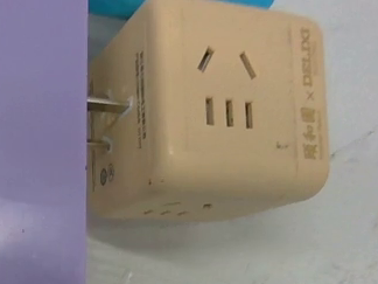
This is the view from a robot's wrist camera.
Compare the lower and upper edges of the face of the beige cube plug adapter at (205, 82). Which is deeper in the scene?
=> Upper
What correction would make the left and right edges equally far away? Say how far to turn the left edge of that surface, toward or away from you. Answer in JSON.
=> {"turn": "away", "degrees": 23}
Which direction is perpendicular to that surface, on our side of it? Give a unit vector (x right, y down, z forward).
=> x=0.35, y=-0.25, z=-0.90
